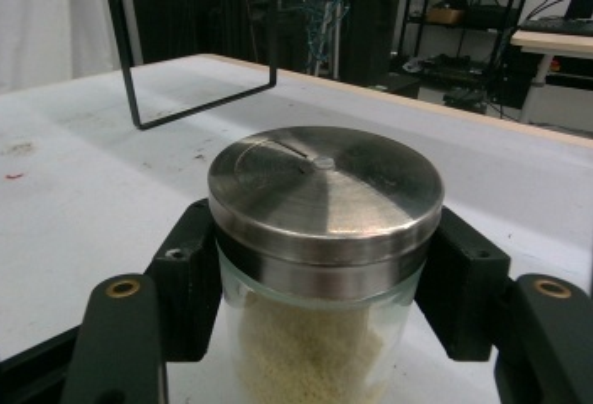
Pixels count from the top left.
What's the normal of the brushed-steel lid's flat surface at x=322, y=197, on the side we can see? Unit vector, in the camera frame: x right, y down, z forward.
x=0.03, y=-0.84, z=-0.54
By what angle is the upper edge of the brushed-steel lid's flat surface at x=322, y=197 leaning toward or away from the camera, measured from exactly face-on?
58 deg away.
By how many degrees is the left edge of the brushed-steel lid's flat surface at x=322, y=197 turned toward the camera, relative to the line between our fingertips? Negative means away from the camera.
0
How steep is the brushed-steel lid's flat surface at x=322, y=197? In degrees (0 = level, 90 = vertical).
1 deg.
